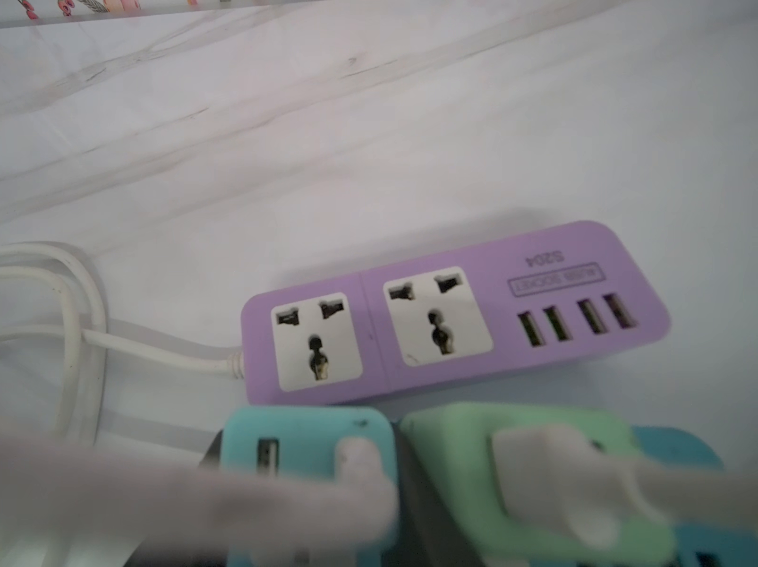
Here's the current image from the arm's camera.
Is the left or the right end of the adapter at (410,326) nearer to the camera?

Left

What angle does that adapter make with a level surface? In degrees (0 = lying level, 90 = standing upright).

0 degrees

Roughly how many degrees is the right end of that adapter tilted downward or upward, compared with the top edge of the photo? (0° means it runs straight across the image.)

12 degrees up

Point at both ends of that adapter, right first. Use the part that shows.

(652,276) and (242,361)

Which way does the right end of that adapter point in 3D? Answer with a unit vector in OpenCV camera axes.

(0.96, -0.20, 0.17)

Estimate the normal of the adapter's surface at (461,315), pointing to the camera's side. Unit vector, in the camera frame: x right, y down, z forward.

(0.08, -0.38, -0.92)

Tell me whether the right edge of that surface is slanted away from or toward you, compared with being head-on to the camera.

Away

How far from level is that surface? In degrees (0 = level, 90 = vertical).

1 degree

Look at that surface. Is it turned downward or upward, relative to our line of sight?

Up

